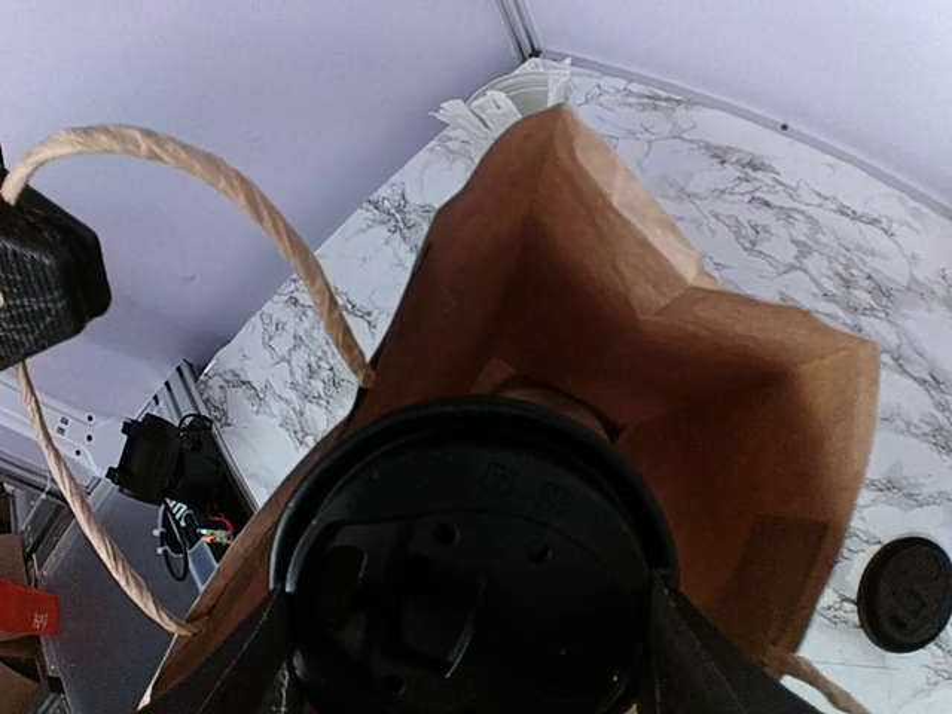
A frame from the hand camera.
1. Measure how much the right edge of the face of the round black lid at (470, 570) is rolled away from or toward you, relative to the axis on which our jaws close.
toward me by 3°
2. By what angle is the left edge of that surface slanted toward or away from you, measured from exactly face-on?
away from me by 2°
